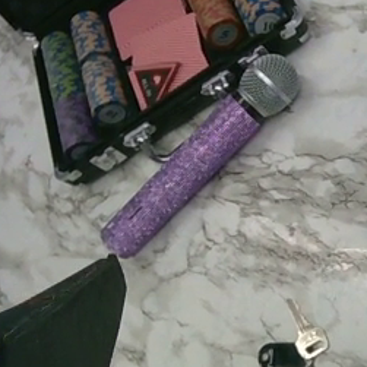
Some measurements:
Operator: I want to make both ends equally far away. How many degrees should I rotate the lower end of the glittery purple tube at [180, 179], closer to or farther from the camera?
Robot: turn it closer to the camera by 13 degrees
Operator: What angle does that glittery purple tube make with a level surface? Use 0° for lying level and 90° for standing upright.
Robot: 2 degrees
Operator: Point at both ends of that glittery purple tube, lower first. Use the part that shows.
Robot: [110, 250] and [247, 112]
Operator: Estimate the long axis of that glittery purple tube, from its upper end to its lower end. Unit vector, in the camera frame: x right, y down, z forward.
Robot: x=-0.68, y=0.70, z=0.22
